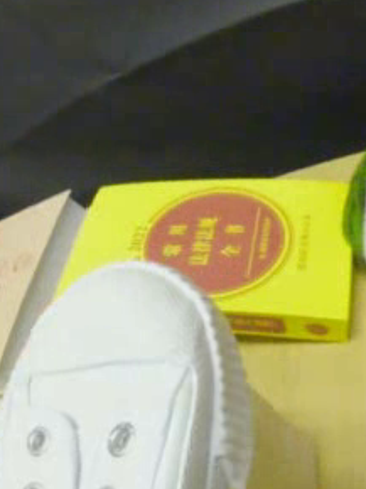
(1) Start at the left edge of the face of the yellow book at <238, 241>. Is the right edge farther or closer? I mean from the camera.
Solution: closer
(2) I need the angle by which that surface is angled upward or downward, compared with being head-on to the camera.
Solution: 38 deg up
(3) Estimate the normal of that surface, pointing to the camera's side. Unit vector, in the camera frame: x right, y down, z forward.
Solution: (-0.24, -0.60, -0.76)
